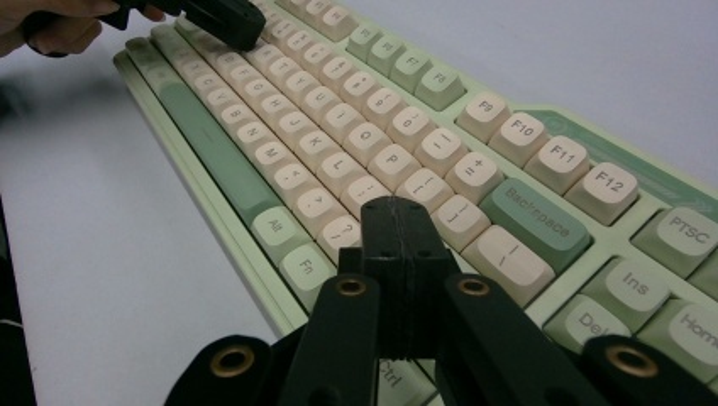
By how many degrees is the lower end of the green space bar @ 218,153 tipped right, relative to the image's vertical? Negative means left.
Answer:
37
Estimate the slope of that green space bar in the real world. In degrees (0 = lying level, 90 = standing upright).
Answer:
0°
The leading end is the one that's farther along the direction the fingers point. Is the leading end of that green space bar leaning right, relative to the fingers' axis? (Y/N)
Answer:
N
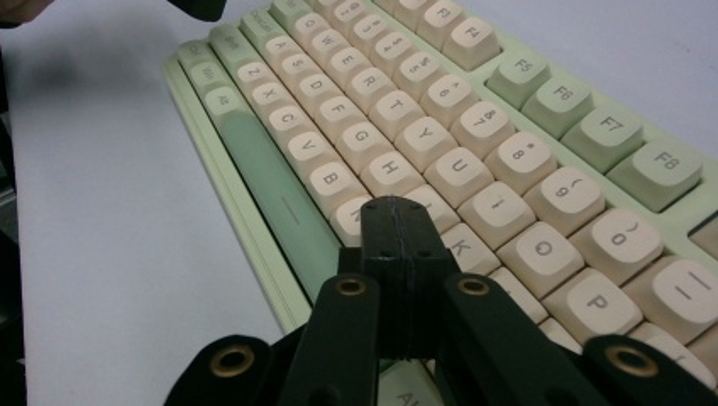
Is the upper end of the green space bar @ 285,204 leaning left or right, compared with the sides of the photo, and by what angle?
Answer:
Left by 30°
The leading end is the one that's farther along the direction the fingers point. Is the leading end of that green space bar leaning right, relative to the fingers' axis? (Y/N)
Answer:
N
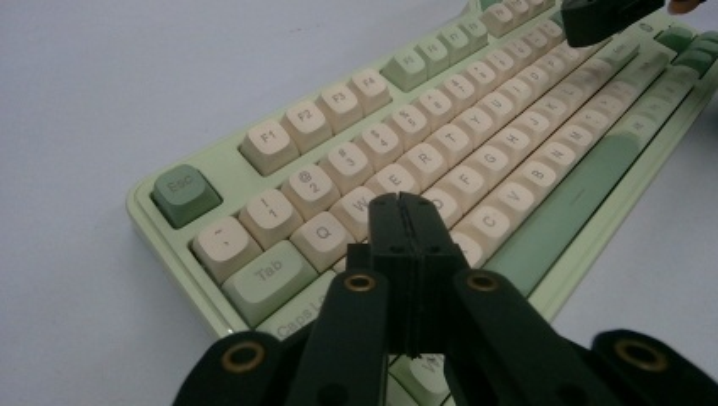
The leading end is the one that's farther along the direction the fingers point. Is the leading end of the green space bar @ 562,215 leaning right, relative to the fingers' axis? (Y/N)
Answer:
Y
